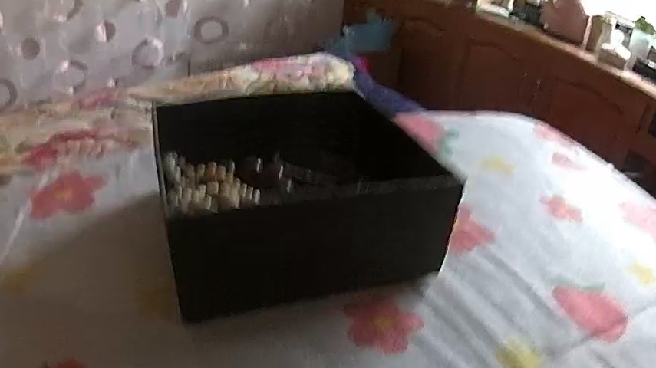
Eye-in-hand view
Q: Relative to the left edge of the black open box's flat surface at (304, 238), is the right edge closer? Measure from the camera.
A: no
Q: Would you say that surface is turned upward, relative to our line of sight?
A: no
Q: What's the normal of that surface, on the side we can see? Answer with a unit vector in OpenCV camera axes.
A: (0.34, 0.50, -0.80)
